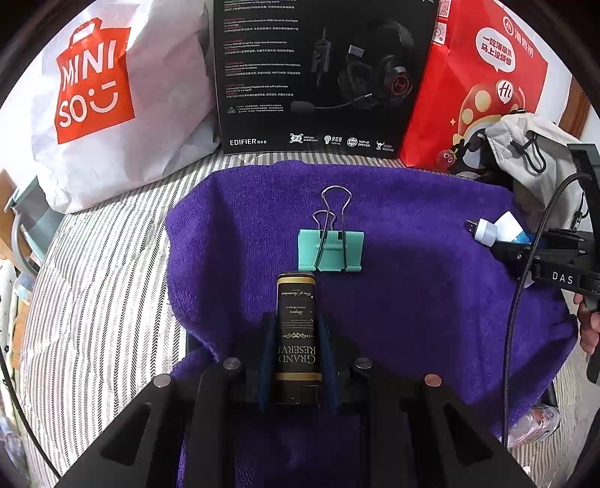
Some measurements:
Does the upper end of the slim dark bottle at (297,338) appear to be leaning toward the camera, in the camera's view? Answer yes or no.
No.
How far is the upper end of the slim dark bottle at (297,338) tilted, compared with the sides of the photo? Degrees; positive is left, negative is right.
0
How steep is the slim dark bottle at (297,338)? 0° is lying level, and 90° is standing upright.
1°.
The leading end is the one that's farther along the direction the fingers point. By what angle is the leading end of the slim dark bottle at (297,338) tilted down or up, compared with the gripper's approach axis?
Up by 40°.
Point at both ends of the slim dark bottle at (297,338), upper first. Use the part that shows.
(297,272) and (297,404)
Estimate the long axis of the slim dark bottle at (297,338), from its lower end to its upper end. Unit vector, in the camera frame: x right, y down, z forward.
[-0.01, -0.79, 0.62]
